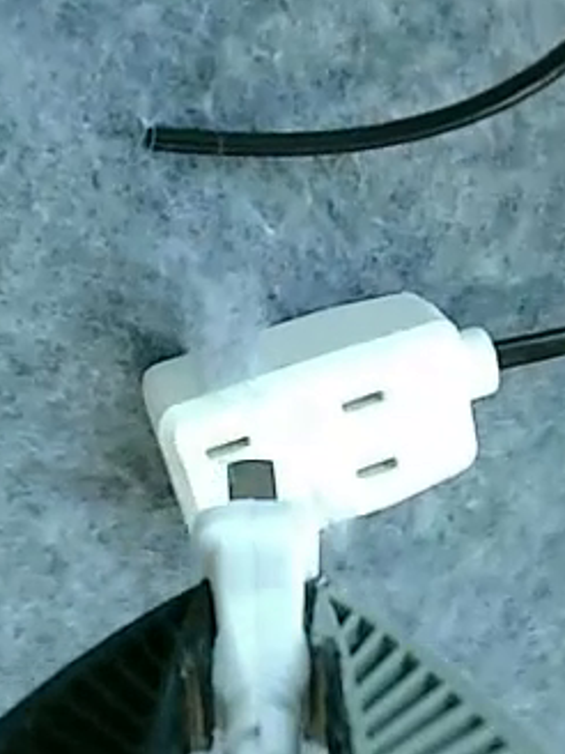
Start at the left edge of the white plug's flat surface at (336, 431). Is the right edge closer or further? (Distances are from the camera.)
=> Further.
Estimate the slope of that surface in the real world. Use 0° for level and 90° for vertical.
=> 4 degrees.
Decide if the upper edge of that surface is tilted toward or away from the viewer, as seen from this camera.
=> Toward the viewer.
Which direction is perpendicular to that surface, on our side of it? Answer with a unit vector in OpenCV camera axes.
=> (0.31, 0.28, -0.91)
